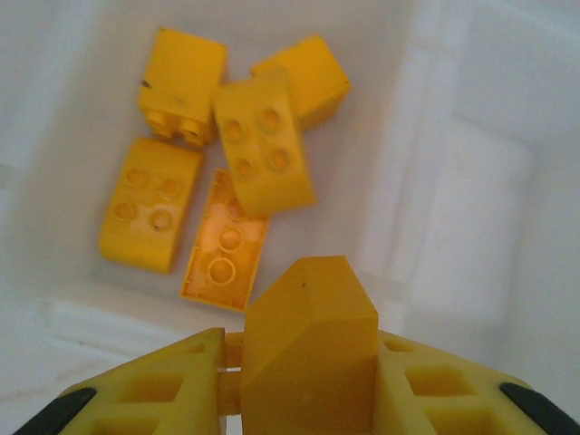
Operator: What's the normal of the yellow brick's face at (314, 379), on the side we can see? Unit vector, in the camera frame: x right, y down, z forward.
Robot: [-0.01, 0.25, -0.97]
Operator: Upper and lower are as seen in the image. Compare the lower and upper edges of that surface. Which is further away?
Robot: The lower edge.
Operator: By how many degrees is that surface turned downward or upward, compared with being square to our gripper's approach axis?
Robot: 11 deg upward.
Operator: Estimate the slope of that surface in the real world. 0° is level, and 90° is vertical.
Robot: 23 deg.
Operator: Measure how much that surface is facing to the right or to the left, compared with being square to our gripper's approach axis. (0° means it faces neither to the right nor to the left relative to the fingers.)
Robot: 0 deg.
